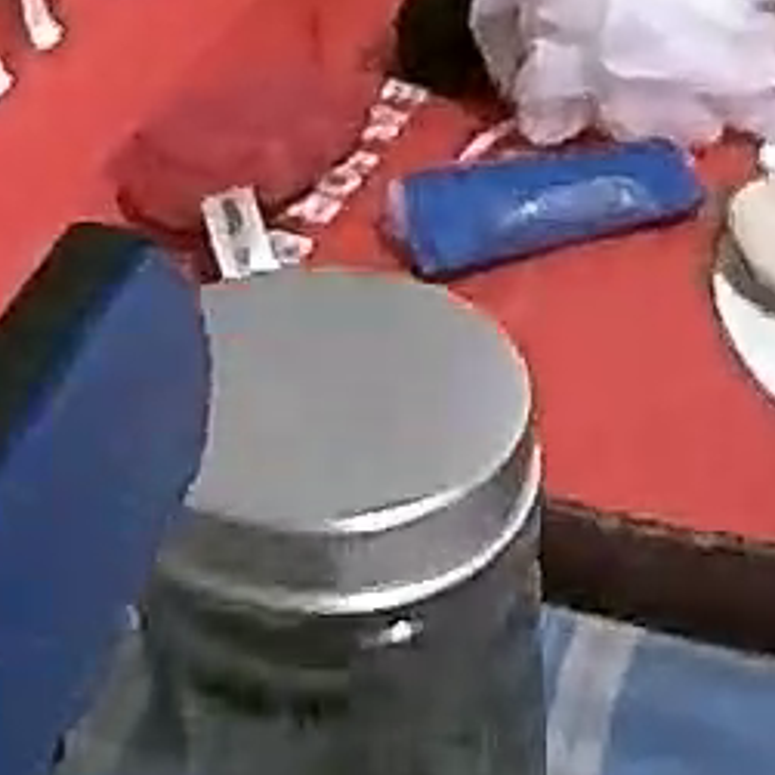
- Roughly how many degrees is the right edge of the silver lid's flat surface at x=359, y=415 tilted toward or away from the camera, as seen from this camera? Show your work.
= Normal (right, down, forward): [-0.03, -0.78, -0.62]
Result: Toward the camera by 4°.
